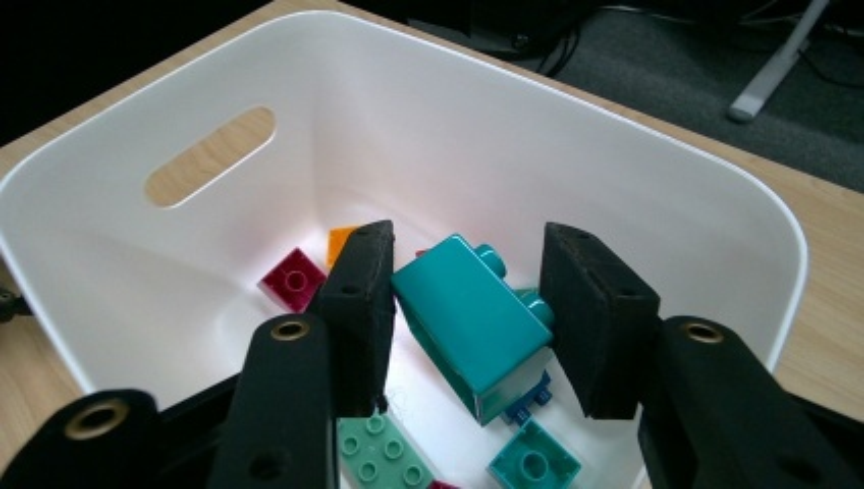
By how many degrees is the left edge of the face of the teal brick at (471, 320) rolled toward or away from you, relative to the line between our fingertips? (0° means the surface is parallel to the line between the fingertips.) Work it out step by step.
Normal (right, down, forward): [-0.11, -0.51, -0.85]
Line between the fingertips: [1.00, 0.01, 0.01]
Result: away from me by 7°
